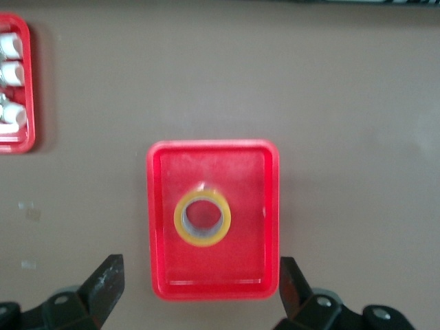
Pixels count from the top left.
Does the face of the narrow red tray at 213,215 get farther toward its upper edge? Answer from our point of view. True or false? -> False.
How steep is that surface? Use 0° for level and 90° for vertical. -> 0 degrees.
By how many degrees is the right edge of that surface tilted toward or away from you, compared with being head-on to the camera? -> 2 degrees toward.
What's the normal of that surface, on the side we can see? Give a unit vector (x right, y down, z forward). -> [0.00, 0.07, -1.00]
